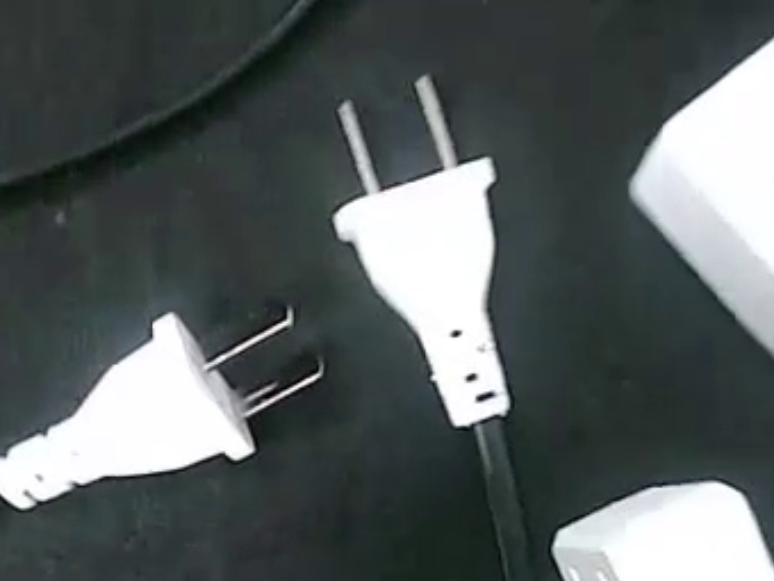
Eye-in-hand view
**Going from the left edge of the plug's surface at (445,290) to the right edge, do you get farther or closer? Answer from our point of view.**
farther

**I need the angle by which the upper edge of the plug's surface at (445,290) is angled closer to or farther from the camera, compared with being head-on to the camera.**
4° closer to the camera

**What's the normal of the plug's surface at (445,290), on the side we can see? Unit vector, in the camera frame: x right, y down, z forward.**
x=0.15, y=0.06, z=-0.99

